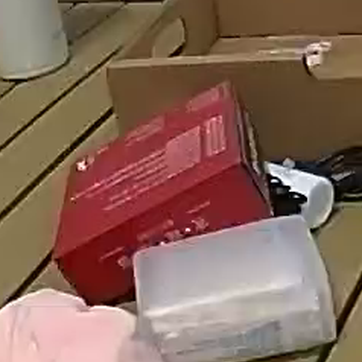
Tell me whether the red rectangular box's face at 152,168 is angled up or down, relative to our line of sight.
Up.
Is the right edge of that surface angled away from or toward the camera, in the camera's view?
Toward.
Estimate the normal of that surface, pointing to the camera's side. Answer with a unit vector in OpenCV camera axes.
x=-0.50, y=-0.76, z=-0.43
